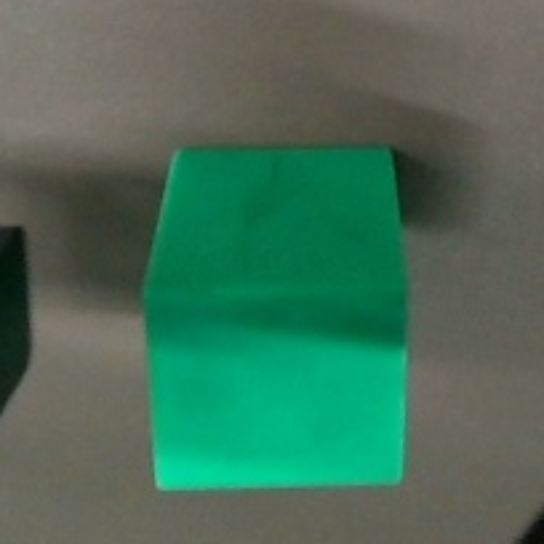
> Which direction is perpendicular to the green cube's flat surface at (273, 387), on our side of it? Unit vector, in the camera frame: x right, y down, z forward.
x=-0.05, y=0.53, z=-0.84
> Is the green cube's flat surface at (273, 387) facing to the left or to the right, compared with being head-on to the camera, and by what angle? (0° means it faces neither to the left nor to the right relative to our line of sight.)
left by 4°
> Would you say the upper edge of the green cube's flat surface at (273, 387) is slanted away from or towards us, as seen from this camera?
towards
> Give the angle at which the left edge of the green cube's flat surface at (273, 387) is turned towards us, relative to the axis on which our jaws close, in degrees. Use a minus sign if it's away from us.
1
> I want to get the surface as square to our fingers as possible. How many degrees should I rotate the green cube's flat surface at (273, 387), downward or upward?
turn it up by 8°
